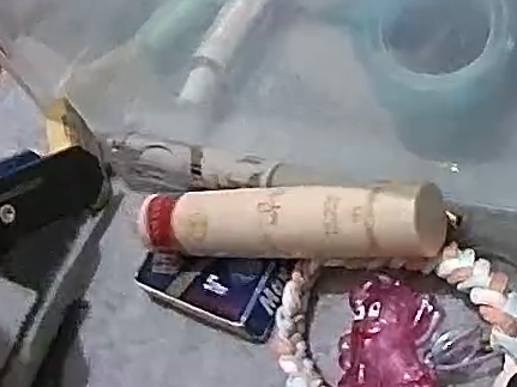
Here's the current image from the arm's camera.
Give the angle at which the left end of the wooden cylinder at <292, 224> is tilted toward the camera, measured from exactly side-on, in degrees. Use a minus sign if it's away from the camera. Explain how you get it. Ends: left <139, 225>; right <447, 221>
Axis, right to left (right, down, forward): x=-0.78, y=0.03, z=0.63
Result: -38
